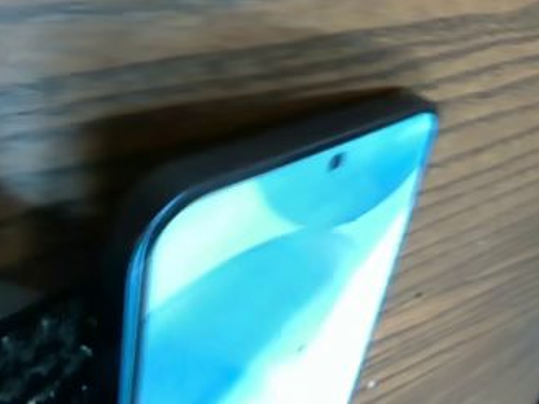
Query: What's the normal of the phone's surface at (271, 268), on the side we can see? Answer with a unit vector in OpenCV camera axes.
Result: (0.64, 0.49, -0.60)
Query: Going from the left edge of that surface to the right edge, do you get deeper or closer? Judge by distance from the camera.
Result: deeper
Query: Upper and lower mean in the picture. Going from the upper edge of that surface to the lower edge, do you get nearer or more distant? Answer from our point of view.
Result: more distant
